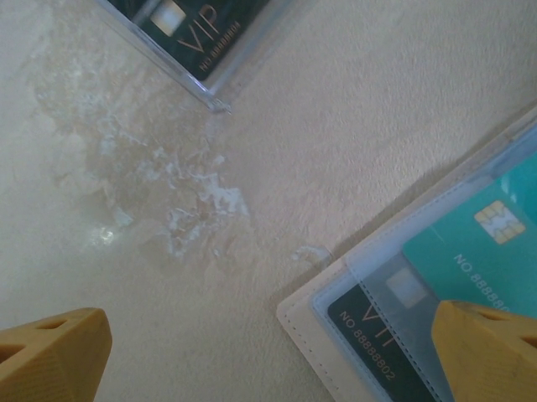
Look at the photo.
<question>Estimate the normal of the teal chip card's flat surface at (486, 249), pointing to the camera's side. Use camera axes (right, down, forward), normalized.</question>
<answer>(-0.35, -0.14, -0.93)</answer>
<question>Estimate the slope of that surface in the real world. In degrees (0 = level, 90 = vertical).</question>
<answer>4°.</answer>
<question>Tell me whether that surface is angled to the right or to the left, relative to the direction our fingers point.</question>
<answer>To the left.</answer>
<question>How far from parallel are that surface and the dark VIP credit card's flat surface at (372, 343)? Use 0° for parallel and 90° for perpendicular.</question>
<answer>1°.</answer>
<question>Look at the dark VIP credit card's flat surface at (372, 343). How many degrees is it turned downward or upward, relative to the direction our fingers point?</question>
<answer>36° upward.</answer>
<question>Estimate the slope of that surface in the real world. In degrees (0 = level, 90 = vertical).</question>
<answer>5°.</answer>
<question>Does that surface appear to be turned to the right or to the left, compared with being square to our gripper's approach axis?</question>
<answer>To the left.</answer>
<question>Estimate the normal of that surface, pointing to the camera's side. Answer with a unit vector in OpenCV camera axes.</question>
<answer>(-0.36, -0.15, -0.92)</answer>
